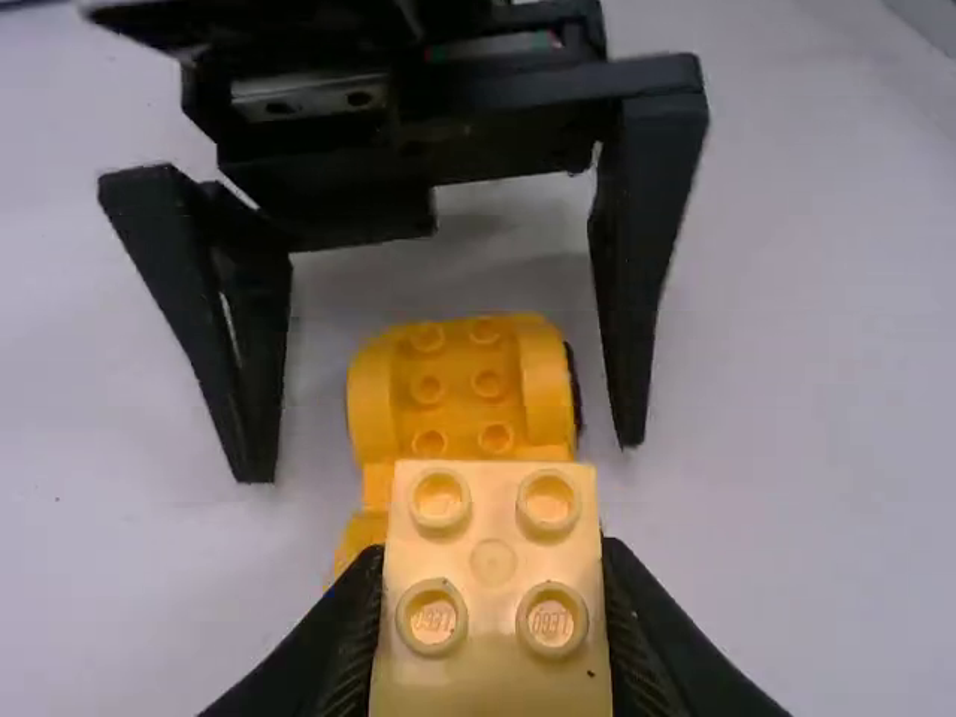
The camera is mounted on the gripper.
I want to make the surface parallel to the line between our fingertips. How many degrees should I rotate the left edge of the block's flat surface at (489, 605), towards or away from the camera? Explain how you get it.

Normal (right, down, forward): [-0.02, -0.49, -0.87]
Line between the fingertips: [1.00, -0.01, -0.03]
Result: Turn it 1° away from the camera

